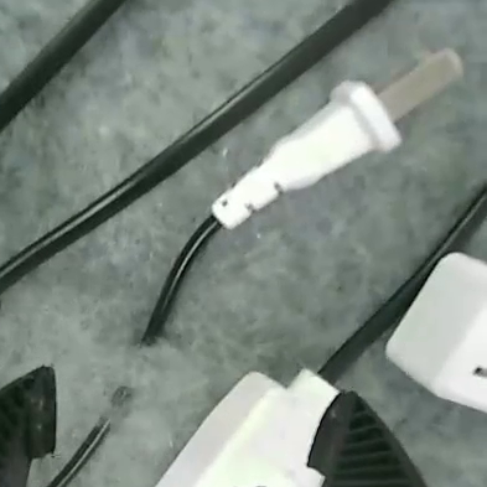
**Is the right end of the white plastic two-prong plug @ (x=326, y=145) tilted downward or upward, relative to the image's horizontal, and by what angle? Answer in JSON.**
{"direction": "up", "degrees": 32}

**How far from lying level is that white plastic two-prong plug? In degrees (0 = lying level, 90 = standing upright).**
3 degrees

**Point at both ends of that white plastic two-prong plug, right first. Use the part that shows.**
(x=460, y=60) and (x=214, y=216)

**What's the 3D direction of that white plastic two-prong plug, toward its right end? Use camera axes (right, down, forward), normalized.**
(0.85, -0.53, 0.06)

